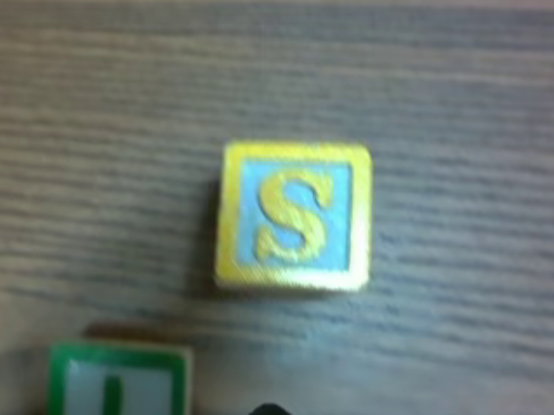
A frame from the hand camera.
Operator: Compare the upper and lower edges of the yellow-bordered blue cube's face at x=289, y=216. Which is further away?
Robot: Upper
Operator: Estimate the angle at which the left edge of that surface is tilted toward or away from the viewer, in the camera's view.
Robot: 7 deg toward
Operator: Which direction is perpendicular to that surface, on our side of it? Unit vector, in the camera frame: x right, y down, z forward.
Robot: [0.10, -0.18, -0.98]
